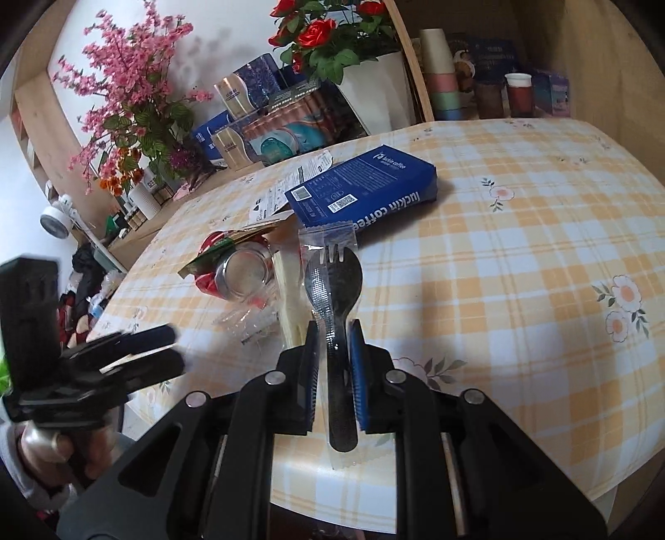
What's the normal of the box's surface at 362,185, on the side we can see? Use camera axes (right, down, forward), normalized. (-0.37, -0.64, -0.67)
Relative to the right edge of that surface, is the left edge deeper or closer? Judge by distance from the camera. deeper
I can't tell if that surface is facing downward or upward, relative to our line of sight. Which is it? upward
